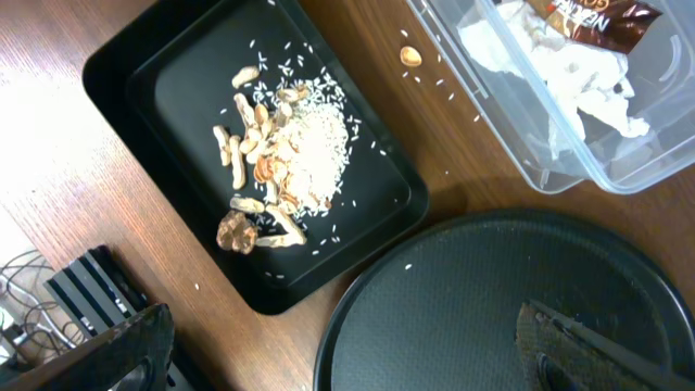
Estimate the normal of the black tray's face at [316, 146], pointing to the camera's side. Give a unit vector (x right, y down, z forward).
[-0.04, 0.10, -0.99]
